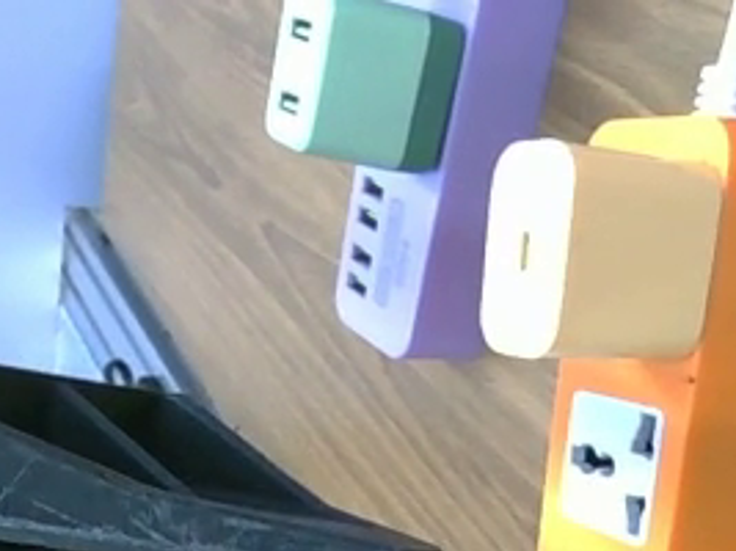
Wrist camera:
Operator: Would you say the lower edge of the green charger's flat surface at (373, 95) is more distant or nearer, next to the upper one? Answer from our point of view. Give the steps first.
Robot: Normal (right, down, forward): (0.46, 0.32, -0.83)
Result: More distant
